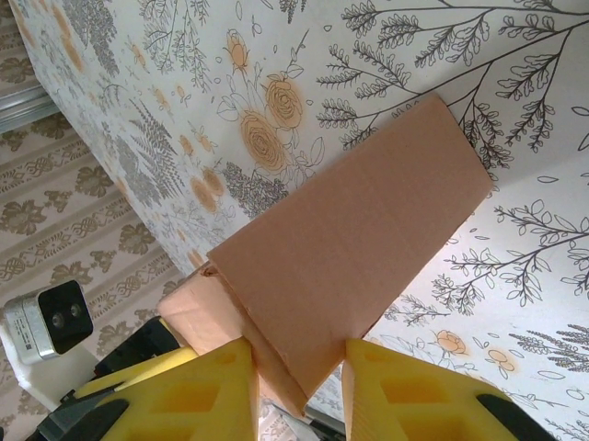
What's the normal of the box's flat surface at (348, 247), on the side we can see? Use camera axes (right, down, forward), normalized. (0.40, -0.19, -0.90)
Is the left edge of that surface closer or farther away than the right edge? Closer
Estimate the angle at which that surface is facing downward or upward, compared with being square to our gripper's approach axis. Up by 37°
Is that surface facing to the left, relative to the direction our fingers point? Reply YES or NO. NO
